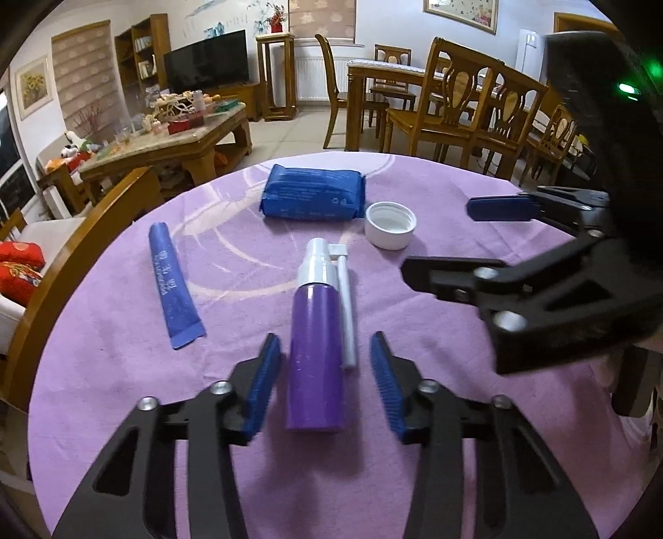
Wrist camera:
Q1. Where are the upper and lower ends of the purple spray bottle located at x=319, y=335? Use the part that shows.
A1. x=321, y=238 and x=318, y=431

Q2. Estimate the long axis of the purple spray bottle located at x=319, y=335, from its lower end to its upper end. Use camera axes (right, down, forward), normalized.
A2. (-0.01, -0.74, 0.68)

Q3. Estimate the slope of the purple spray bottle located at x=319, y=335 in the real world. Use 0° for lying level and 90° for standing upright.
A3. 1°

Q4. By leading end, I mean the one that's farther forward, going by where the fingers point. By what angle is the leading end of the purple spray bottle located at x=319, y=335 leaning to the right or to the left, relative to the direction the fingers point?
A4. 0°

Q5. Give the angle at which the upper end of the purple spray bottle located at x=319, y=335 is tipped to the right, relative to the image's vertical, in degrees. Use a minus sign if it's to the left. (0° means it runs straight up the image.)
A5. 1

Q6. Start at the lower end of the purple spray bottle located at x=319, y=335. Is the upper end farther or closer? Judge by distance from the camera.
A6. farther

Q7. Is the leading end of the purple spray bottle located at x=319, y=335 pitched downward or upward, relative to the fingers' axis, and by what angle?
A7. upward by 34°

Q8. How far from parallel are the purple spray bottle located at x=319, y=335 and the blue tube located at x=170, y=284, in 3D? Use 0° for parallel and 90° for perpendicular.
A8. 36°

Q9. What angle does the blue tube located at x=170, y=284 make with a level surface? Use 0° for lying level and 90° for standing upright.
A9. 12°

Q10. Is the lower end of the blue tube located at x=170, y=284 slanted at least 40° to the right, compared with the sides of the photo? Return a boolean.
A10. false

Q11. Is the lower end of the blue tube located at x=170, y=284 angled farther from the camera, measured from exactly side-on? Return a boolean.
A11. false

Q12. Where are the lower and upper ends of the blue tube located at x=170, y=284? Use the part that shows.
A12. x=191, y=343 and x=156, y=222

